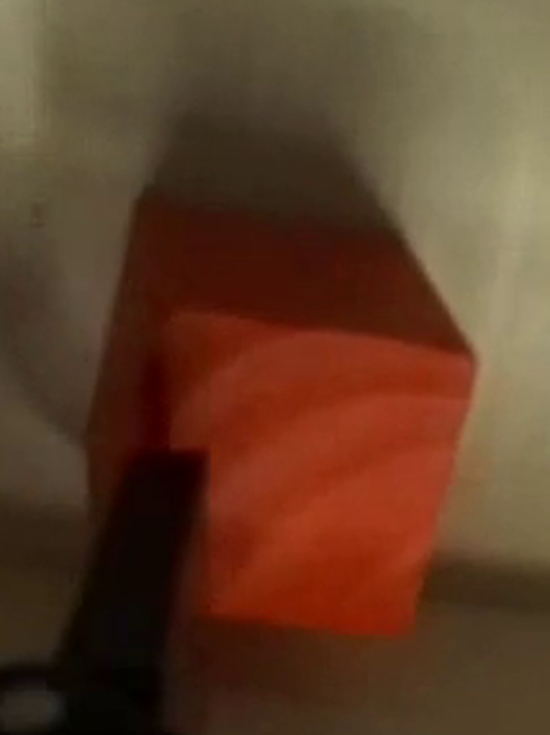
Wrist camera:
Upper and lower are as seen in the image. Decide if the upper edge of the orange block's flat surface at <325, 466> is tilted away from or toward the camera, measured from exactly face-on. Toward.
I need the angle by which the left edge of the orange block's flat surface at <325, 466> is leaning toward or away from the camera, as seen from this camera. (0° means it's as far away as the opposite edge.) 10 deg toward.
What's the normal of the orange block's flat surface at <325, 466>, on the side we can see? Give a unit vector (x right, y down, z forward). [0.14, 0.37, -0.92]
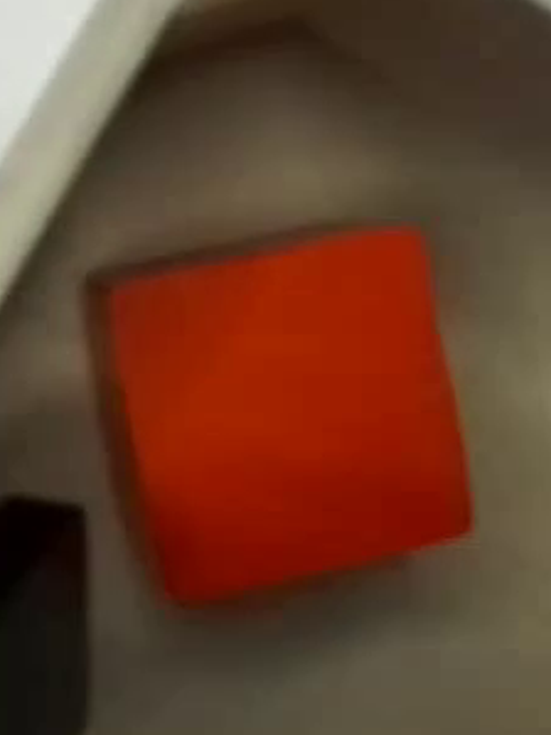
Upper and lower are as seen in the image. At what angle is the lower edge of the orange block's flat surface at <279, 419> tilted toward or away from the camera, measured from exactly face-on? 10 deg away.
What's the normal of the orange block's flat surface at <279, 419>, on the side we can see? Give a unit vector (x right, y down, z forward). [0.20, 0.14, -0.97]
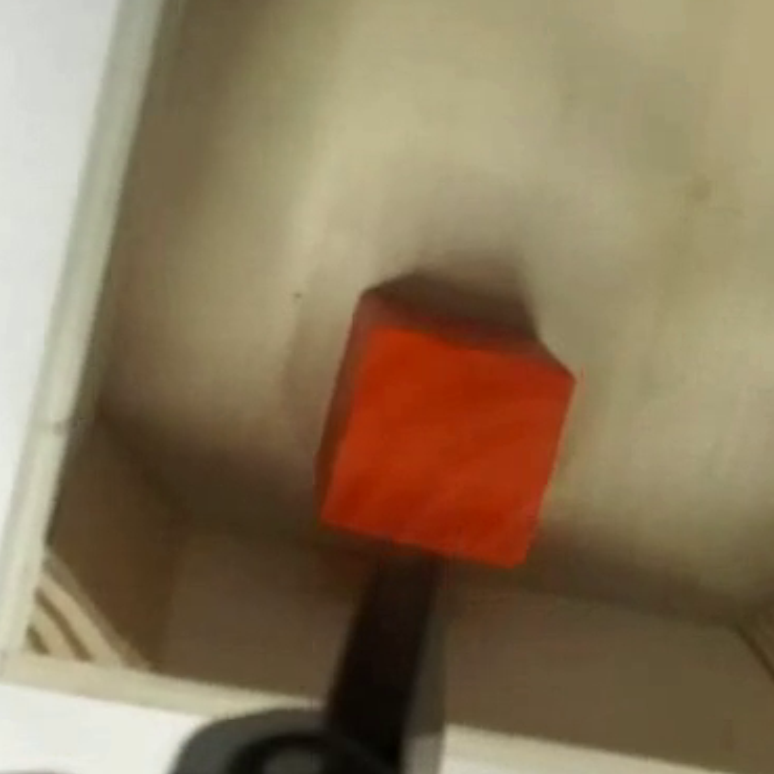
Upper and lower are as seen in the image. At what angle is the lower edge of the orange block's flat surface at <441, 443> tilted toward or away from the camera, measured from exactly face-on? 14 deg away.
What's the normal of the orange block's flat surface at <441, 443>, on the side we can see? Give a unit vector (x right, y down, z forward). [0.01, 0.20, -0.98]
